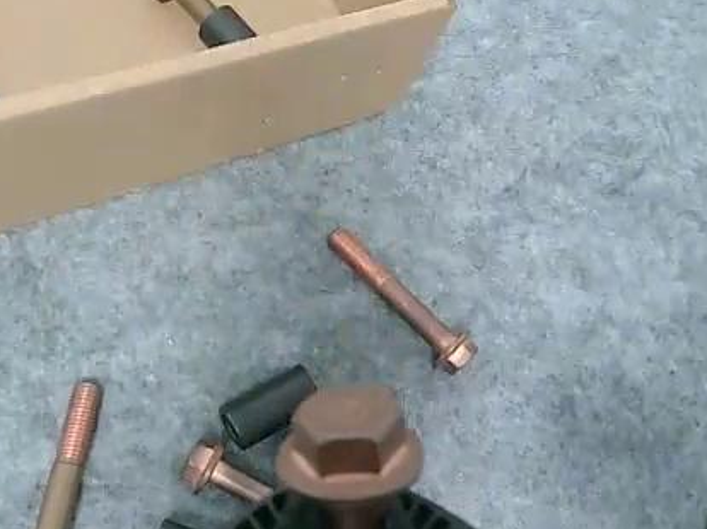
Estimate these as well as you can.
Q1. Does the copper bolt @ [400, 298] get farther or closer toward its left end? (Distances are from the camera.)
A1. farther

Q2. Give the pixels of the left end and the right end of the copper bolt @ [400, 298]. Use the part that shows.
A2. [332, 232] and [467, 364]

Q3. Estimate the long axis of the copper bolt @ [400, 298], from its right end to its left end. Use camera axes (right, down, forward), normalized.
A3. [-0.70, -0.68, 0.22]

